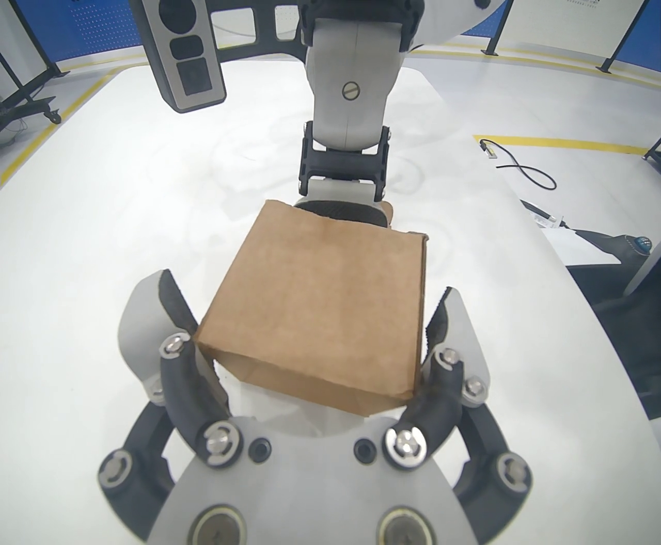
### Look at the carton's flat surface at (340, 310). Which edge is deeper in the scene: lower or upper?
upper

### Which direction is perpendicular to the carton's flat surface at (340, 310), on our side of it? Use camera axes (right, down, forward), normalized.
(0.11, -0.52, -0.85)

